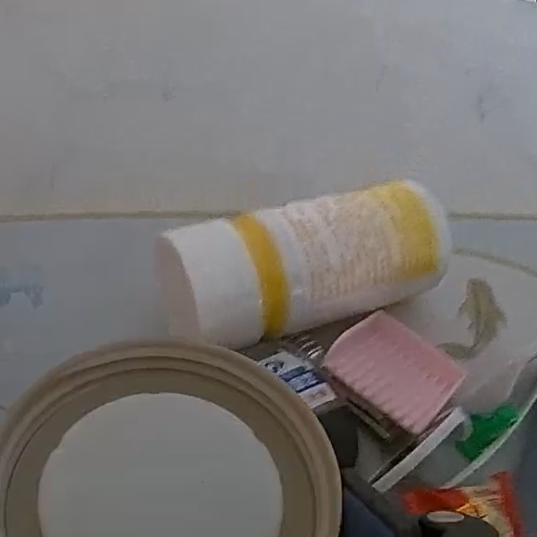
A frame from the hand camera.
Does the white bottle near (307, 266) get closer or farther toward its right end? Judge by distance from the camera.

Farther

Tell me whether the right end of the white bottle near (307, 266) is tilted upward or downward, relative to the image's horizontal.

Upward

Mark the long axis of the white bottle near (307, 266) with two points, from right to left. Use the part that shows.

(450, 229) and (162, 303)

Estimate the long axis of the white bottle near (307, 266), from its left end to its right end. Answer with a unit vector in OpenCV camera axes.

x=0.88, y=-0.22, z=0.42

